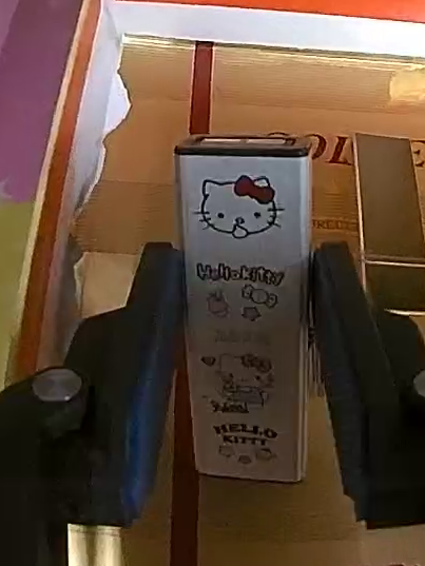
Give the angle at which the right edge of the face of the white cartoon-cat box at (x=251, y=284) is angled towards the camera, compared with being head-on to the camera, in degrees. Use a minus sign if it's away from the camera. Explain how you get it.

Normal (right, down, forward): (-0.17, 0.39, -0.90)
Result: 7

